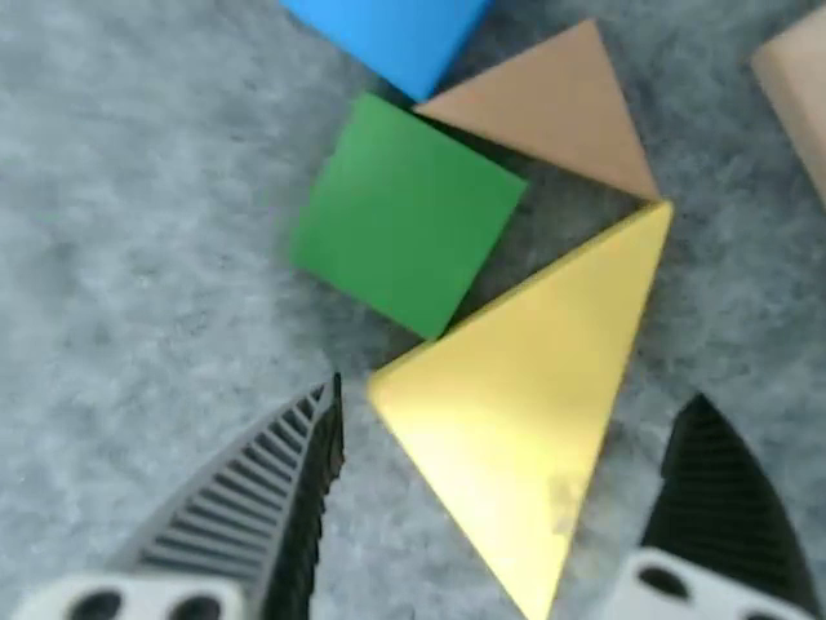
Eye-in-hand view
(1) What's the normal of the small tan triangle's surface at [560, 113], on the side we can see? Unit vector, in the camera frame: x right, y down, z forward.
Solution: (-0.13, 0.26, -0.96)
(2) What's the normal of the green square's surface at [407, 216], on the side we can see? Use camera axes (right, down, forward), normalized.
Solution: (-0.11, 0.23, -0.97)
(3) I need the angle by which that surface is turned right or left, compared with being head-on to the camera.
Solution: 7 deg left
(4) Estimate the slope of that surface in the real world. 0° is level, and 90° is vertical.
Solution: 1 deg
